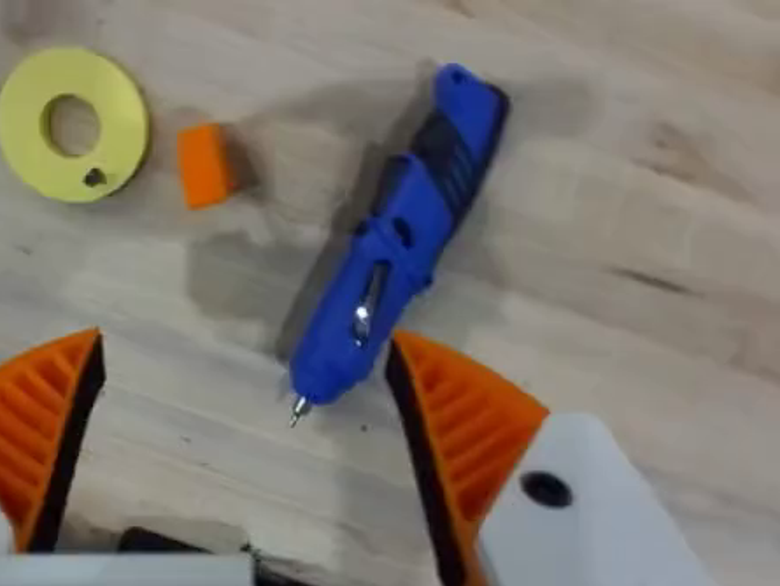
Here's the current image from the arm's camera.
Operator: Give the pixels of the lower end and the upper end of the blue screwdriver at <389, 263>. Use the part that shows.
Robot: <292, 425> and <496, 82>
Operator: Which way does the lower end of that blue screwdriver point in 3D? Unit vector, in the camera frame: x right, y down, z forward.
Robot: x=-0.50, y=0.86, z=0.10
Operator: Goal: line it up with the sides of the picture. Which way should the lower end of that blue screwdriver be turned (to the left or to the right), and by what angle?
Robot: Turn it to the right by 31 degrees
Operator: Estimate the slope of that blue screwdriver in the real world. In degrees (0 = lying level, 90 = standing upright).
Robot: 2 degrees
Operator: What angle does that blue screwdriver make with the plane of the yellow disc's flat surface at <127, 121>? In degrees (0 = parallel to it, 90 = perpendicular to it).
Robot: 2 degrees
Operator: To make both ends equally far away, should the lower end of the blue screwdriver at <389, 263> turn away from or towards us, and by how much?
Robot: Turn it towards us by 4 degrees
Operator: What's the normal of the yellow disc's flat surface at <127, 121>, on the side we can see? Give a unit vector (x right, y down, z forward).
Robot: x=0.17, y=0.25, z=-0.95
